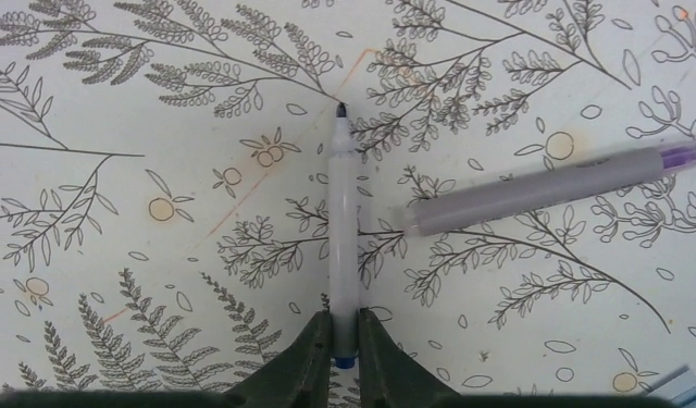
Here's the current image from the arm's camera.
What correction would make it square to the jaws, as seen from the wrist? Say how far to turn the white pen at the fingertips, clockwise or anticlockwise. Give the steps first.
Ends: upper <343, 102>; lower <343, 368>
Axis, lower to upper (right, down, forward): [0.00, -1.00, 0.00]
Fingers: [0.01, -0.67, 0.75]
Result: 0°
